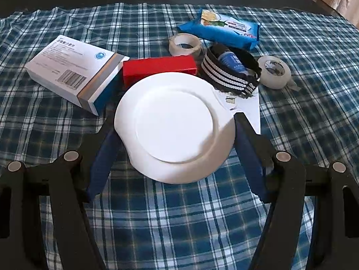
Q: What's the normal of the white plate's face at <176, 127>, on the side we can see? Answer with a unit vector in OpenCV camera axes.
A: (0.11, -0.31, -0.94)
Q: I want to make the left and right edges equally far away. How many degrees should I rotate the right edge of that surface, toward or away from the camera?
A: turn it toward the camera by 6°
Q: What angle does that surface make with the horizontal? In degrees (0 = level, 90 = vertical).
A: 10°
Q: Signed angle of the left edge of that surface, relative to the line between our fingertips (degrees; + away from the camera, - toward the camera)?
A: -5
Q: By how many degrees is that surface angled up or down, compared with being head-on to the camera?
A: up by 20°
